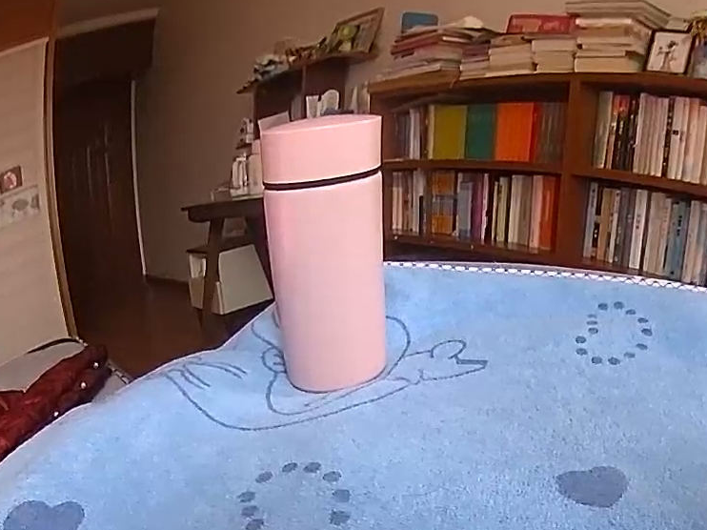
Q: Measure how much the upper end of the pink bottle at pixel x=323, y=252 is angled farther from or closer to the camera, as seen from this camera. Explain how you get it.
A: Ends: upper x=318, y=117; lower x=337, y=389
Axis, lower to upper (right, down, forward): x=-0.09, y=-0.94, z=-0.33
Result: Closer to the camera by 18°
